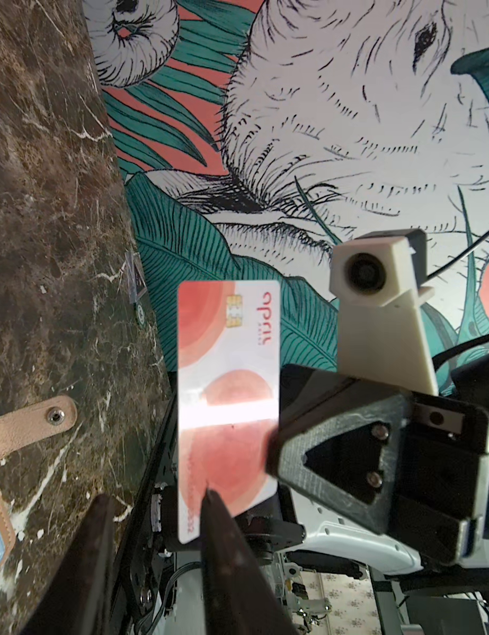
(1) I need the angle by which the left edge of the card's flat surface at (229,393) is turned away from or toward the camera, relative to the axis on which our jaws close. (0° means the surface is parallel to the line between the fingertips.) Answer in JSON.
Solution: {"direction": "toward", "degrees": 25}
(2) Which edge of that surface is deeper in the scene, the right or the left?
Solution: The right edge.
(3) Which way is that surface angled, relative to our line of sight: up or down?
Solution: Down.
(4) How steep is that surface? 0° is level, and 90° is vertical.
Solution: 51 degrees.
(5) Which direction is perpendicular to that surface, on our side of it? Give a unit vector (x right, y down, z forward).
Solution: x=0.64, y=0.08, z=-0.77
